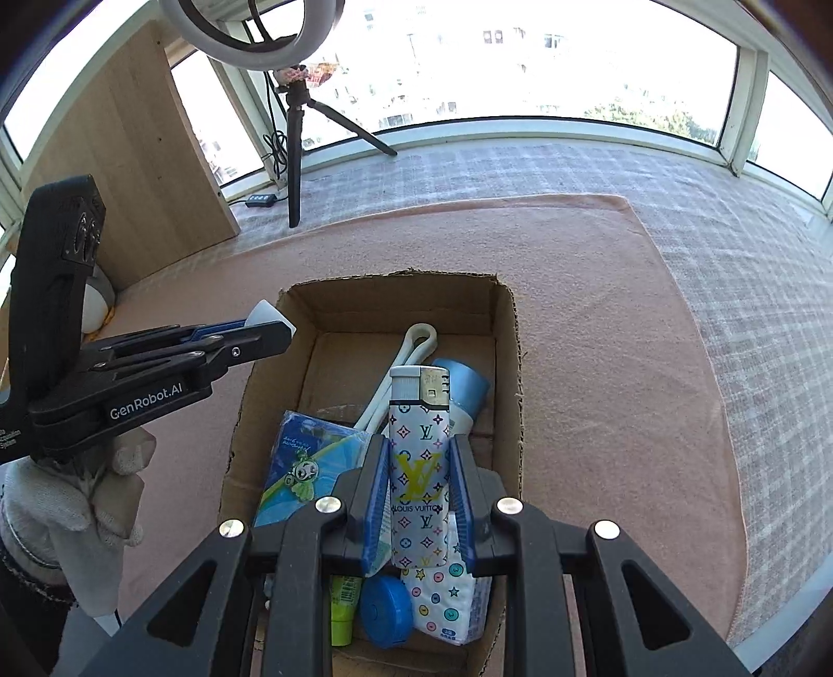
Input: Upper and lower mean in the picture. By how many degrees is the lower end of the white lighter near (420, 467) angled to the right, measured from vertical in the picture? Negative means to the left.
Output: 0
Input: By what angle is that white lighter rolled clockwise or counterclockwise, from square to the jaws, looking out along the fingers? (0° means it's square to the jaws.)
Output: 0 degrees
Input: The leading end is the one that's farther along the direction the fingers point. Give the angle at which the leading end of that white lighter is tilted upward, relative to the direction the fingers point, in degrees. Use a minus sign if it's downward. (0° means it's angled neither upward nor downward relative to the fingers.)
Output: 68
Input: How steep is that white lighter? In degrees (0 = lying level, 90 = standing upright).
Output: 19 degrees
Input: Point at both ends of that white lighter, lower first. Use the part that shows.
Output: (420, 568) and (420, 365)
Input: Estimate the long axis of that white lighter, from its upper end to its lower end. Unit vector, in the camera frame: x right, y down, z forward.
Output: x=0.00, y=0.98, z=-0.20
